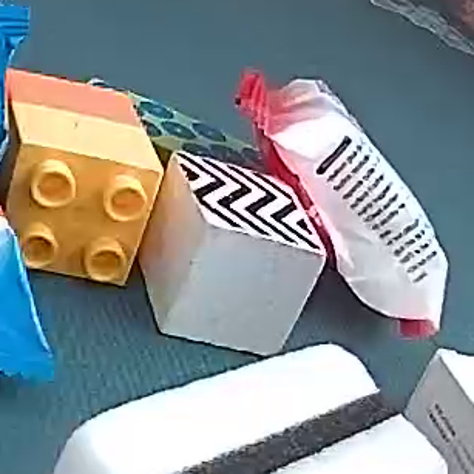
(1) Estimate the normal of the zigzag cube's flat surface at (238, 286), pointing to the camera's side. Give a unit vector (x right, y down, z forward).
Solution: [0.29, 0.54, -0.79]
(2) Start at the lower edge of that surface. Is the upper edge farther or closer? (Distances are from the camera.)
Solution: Closer
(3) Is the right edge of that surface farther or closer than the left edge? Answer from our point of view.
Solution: Farther
